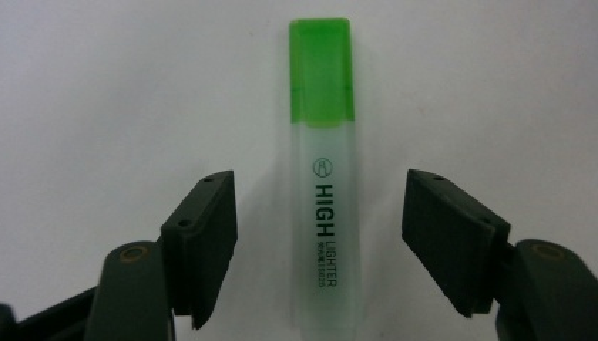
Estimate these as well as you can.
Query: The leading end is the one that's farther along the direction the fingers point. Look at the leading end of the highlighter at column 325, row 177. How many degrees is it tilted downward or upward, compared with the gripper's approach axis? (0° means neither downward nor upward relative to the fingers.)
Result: up by 72 deg
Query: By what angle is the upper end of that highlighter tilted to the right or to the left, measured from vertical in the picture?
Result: left by 1 deg
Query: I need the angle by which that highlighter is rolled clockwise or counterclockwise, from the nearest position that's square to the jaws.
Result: CCW by 1 deg
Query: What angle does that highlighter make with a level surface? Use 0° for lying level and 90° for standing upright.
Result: 2 deg
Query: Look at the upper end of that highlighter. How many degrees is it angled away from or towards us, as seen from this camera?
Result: towards by 1 deg
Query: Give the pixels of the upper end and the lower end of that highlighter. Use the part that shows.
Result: column 321, row 18 and column 328, row 340
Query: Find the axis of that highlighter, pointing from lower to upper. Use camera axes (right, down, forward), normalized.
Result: (-0.02, -1.00, 0.01)
